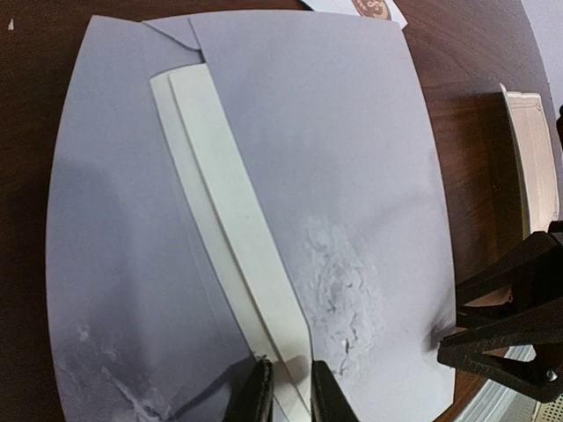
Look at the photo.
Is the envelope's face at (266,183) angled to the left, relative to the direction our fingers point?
No.
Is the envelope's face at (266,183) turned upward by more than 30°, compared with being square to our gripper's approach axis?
No.
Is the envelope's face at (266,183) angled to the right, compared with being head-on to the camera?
Yes.
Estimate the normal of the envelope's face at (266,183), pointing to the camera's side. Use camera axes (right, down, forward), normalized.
(0.47, 0.01, -0.88)
